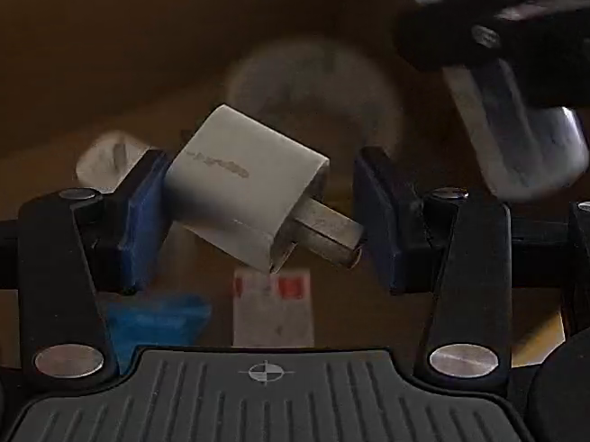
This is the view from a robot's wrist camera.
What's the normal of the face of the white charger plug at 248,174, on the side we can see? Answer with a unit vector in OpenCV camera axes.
x=0.02, y=-0.40, z=-0.92
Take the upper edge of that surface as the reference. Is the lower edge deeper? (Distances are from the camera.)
No
